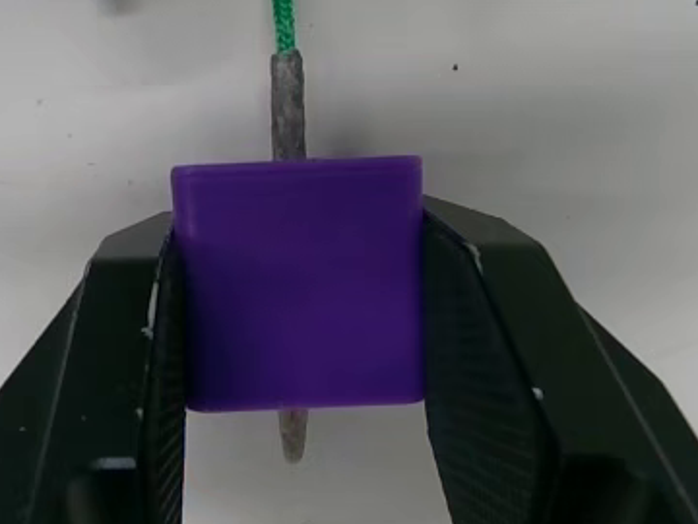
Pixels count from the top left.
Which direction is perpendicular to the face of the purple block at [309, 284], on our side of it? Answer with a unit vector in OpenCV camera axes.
(0.18, 0.16, -0.97)
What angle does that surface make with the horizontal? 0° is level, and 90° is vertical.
7 deg
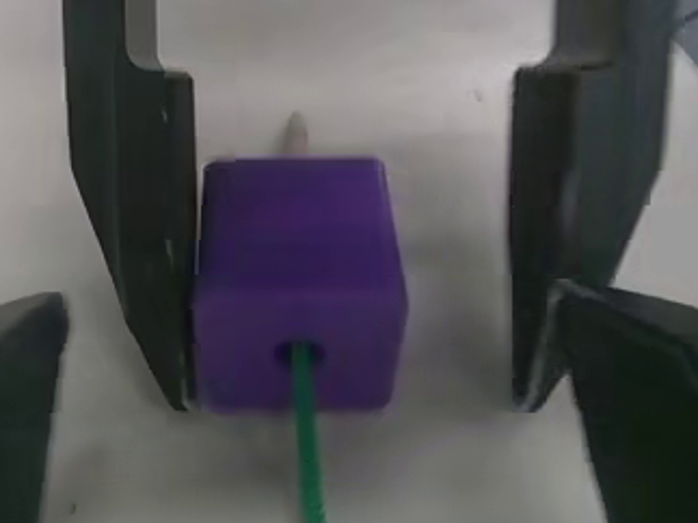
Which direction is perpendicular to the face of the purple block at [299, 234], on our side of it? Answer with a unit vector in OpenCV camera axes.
(0.09, -0.72, -0.69)
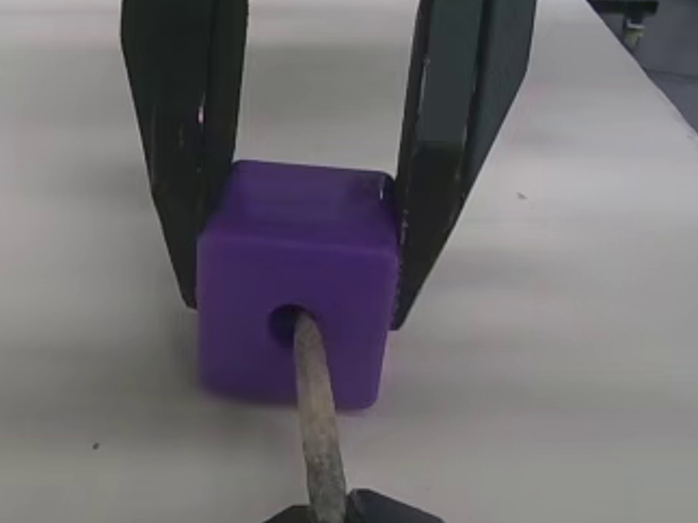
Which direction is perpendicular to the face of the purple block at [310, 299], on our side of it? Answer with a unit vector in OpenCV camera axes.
(-0.04, 0.43, -0.90)
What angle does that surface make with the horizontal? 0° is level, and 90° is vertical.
83 deg
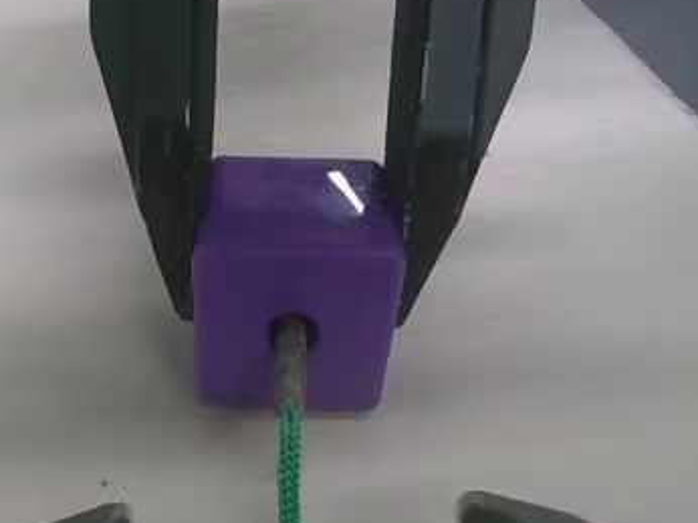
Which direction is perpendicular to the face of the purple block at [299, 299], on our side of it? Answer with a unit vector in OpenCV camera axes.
(0.09, 0.48, -0.87)
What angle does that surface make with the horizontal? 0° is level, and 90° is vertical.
82 deg
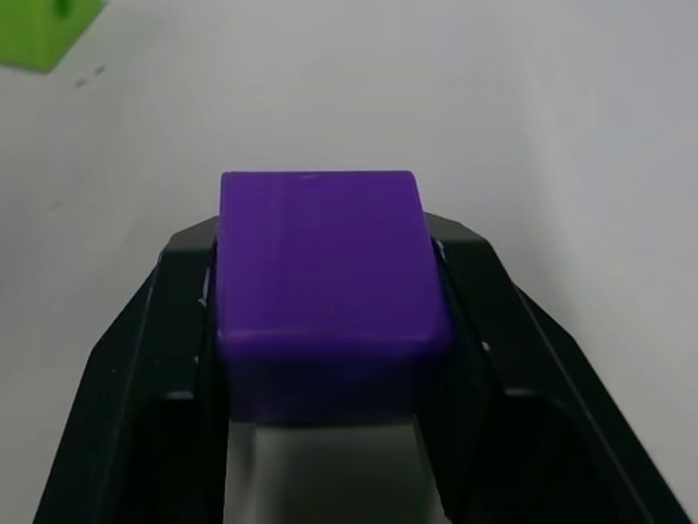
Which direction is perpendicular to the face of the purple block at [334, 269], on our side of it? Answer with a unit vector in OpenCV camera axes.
(0.12, -0.52, -0.84)
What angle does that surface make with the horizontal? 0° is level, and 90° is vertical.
3 deg
